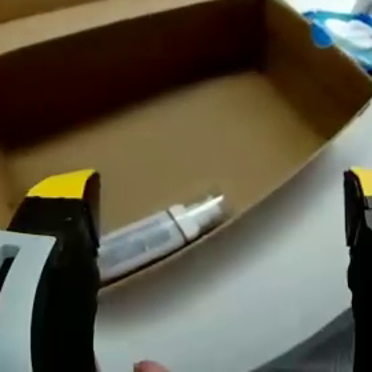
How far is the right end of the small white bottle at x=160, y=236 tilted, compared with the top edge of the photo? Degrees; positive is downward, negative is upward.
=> -25
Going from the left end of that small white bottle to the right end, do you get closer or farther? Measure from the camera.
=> Farther.
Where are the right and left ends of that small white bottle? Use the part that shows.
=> x=227, y=202 and x=92, y=264
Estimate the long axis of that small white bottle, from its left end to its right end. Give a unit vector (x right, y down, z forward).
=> (0.85, -0.42, 0.33)
